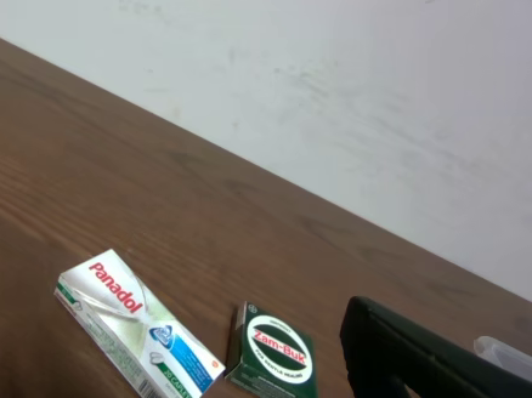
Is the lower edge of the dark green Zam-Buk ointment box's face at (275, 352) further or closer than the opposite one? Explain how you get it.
Normal (right, down, forward): (0.49, -0.75, -0.46)
Result: Closer.

